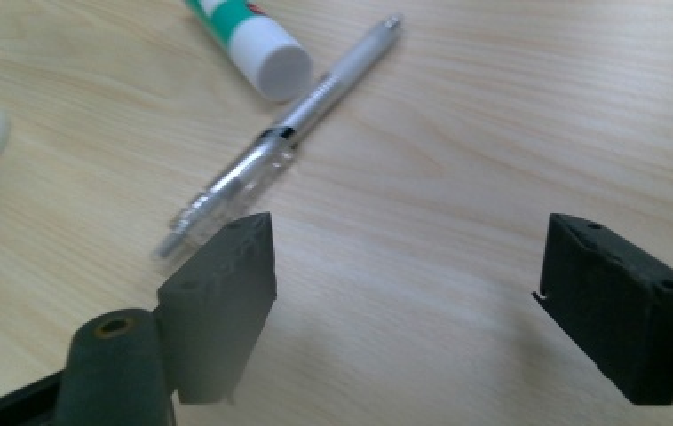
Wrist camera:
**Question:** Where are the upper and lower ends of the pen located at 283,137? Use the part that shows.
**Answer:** 402,17 and 162,262

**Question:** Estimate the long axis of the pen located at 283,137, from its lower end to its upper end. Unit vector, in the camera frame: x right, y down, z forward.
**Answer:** x=0.58, y=-0.73, z=0.35

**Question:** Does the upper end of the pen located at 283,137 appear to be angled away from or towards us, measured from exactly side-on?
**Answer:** away

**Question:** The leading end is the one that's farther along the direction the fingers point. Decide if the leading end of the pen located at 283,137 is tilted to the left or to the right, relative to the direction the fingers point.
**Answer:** right

